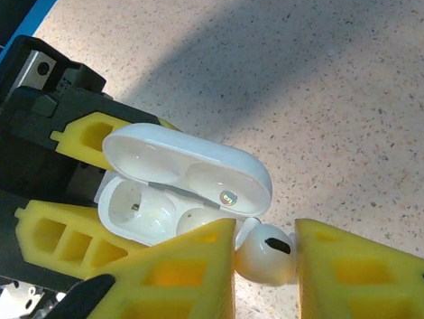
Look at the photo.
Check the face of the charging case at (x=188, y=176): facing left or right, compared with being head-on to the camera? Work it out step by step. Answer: Normal (right, down, forward): [-0.36, 0.62, -0.70]
Result: Left.
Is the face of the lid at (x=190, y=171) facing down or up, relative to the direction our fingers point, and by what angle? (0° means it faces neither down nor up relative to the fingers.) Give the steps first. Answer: Normal (right, down, forward): [-0.36, 0.64, -0.68]
Fingers: [0.12, -0.57, 0.81]
Result: 7 degrees down.
